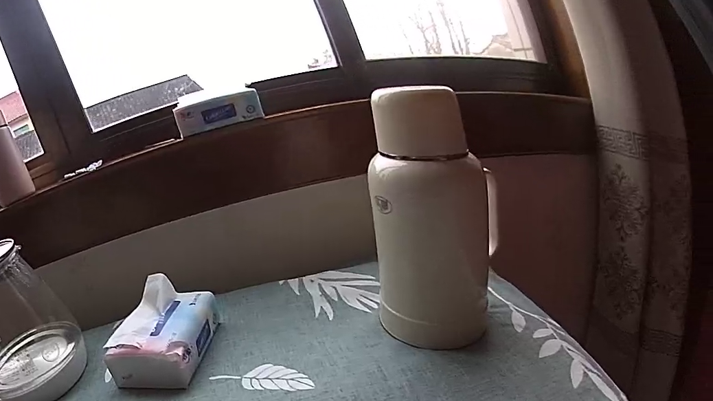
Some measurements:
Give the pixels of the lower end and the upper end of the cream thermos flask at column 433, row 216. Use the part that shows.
column 433, row 348 and column 415, row 86
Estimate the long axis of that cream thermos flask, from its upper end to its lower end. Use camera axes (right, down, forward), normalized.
x=0.09, y=0.98, z=0.17
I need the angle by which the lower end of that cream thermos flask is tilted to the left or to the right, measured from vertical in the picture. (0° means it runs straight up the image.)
Right by 4°.
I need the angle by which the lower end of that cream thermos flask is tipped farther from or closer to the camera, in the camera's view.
Farther by 13°.
